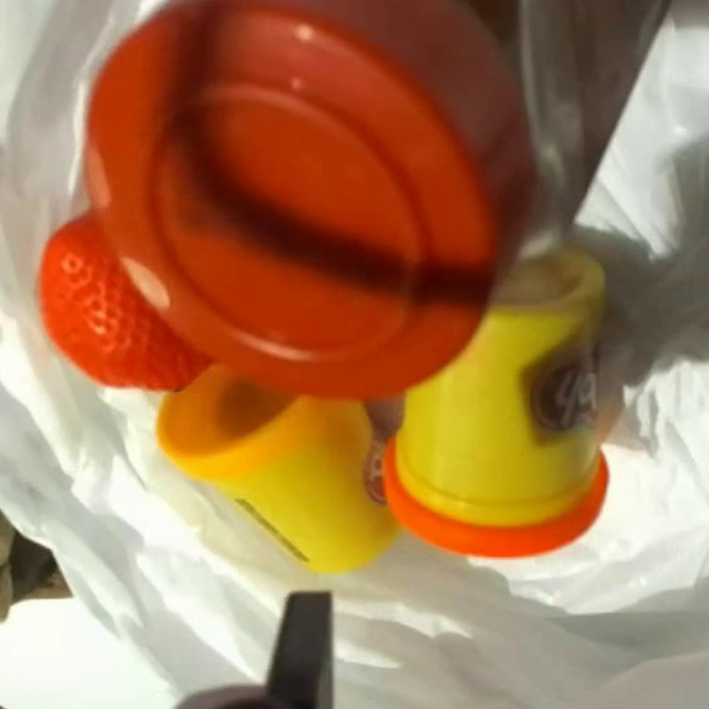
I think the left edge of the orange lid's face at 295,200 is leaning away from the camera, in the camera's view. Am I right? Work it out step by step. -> Normal (right, down, forward): x=-0.34, y=0.58, z=-0.74
Result: Yes.
